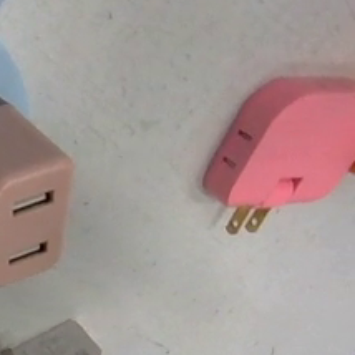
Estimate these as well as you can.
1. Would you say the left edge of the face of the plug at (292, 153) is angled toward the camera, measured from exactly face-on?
yes
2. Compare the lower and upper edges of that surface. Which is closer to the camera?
the upper edge
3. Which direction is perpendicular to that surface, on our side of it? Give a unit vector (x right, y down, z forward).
x=0.60, y=0.53, z=-0.60
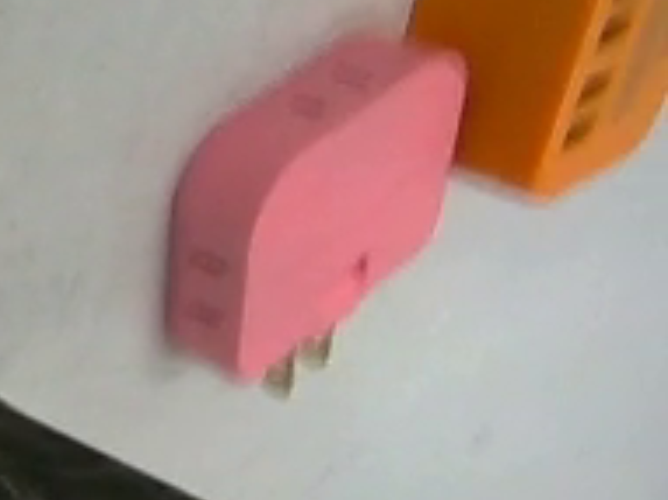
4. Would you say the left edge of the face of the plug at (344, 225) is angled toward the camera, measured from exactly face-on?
yes
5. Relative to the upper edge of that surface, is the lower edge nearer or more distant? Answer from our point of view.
more distant
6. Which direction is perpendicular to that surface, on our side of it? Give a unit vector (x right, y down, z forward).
x=0.82, y=0.42, z=-0.39
